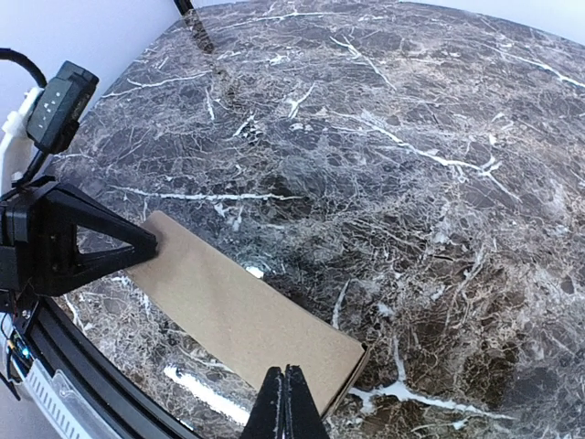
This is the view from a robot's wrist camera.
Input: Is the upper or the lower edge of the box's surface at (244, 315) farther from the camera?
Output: The upper edge.
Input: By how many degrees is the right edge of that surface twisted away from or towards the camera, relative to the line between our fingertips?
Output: 13 degrees towards the camera.
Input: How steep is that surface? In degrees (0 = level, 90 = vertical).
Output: 3 degrees.
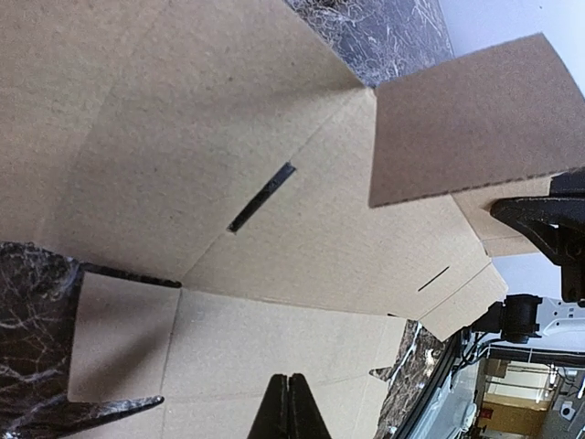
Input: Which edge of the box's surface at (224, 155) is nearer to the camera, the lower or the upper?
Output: The upper edge.
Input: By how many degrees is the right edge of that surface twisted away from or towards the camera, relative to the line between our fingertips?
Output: 17 degrees away from the camera.
